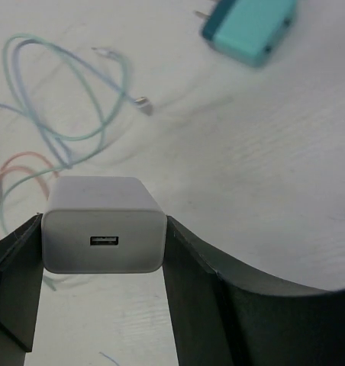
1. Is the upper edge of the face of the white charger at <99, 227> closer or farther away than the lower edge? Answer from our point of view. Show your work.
Normal (right, down, forward): [0.22, 0.11, -0.97]
Result: Closer.
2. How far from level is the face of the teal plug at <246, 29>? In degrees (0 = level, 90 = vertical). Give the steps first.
Normal (right, down, forward): [-0.30, 0.05, -0.95]
Up: [-0.36, 0.01, -0.93]
Result: 5°.
